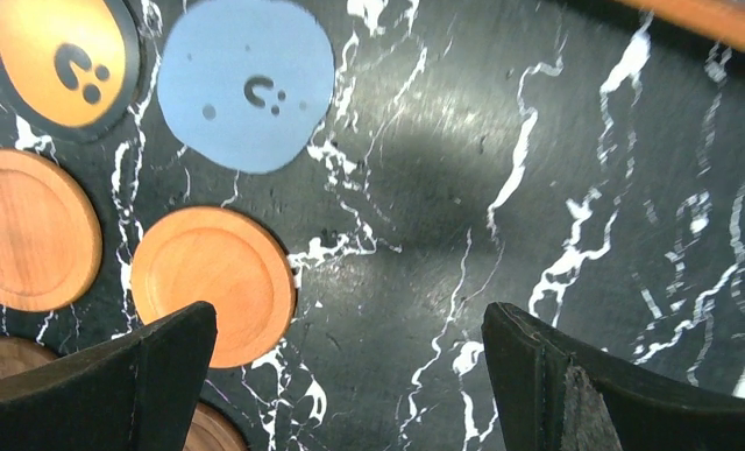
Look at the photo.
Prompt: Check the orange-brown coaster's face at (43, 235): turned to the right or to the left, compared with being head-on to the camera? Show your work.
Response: Normal (right, down, forward): [-0.12, 0.17, -0.98]
Result: left

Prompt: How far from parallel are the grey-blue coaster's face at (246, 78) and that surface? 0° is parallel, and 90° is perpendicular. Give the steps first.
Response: Normal (right, down, forward): [-0.09, 0.16, -0.98]
Other normal: [-0.12, 0.17, -0.98]
Result: 2 degrees

